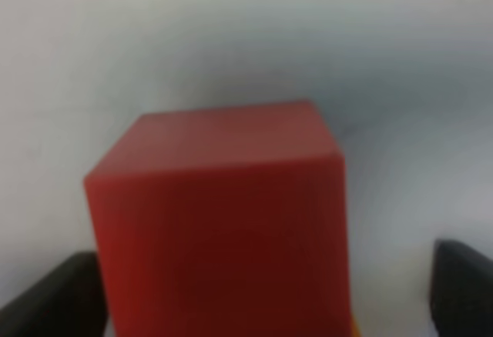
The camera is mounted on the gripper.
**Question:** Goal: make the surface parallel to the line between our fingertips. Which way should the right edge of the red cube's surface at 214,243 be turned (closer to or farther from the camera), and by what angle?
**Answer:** Turn it closer to the camera by 2 degrees.

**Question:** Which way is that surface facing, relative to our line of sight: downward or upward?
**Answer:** Down.

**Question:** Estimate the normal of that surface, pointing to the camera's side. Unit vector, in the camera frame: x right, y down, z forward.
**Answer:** (0.05, 0.35, -0.94)

